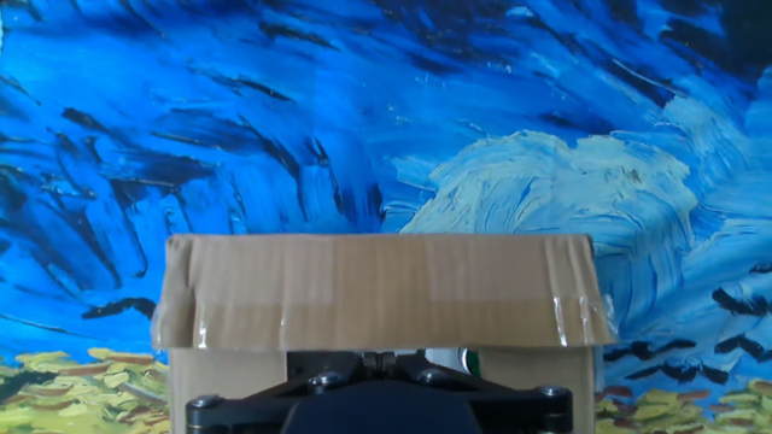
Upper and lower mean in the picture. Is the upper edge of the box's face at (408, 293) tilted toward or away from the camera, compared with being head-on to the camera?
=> Away
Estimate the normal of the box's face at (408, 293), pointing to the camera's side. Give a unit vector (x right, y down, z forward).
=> x=-0.01, y=-0.45, z=-0.89
